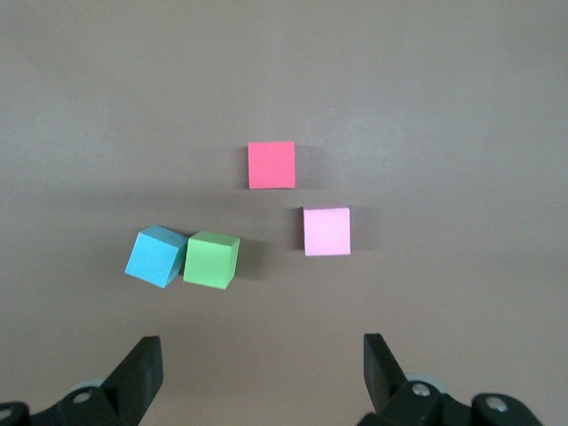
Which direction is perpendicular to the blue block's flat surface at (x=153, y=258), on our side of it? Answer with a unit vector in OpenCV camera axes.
(-0.07, 0.04, -1.00)
